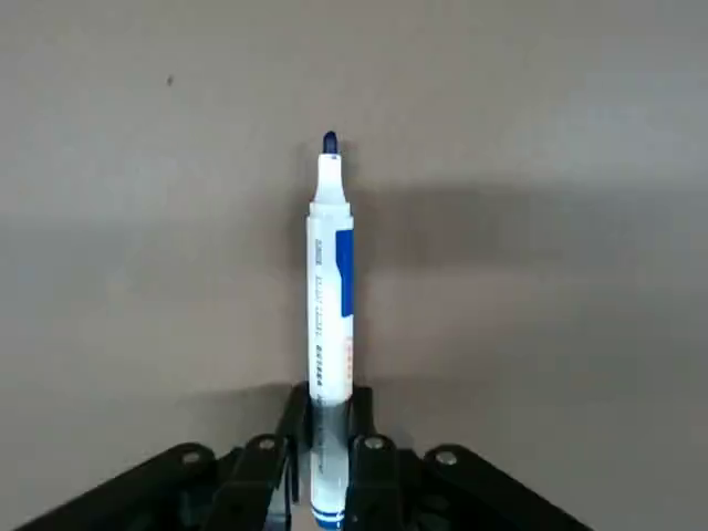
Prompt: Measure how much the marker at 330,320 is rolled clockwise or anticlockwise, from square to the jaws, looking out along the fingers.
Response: Clockwise by 1 degree.

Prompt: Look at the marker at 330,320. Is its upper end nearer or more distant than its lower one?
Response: Nearer.

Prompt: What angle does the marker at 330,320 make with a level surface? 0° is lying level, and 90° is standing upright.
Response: 0 degrees.

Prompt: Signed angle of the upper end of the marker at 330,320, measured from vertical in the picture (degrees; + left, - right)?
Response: 0

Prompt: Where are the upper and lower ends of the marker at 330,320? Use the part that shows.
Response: 330,132 and 330,528

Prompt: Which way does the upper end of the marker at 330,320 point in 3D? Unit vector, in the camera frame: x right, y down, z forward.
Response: (0.01, -0.99, -0.14)

